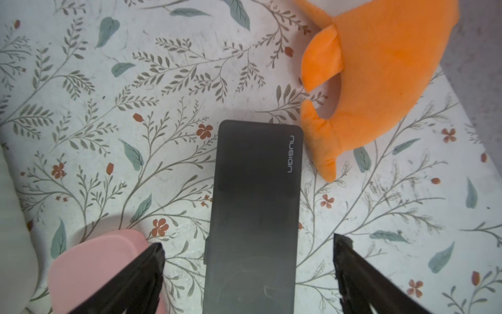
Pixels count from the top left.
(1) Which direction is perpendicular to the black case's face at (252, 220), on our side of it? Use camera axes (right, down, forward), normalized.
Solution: x=0.01, y=-0.04, z=-1.00
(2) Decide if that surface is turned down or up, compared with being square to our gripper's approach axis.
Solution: Up
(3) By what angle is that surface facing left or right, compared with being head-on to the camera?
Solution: 1 degree right
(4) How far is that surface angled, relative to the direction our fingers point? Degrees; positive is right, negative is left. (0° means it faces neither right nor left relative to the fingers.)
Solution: 1
